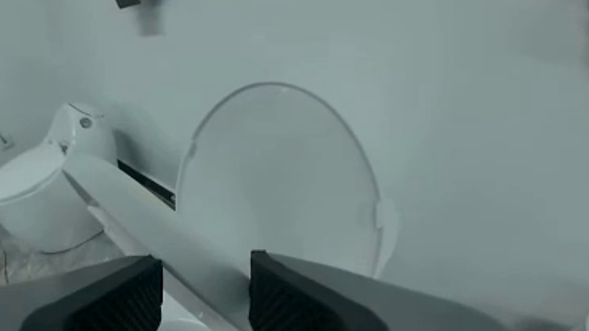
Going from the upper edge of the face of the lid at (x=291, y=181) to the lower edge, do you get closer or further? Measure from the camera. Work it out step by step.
Normal (right, down, forward): x=-0.37, y=0.33, z=-0.87
Result: Further
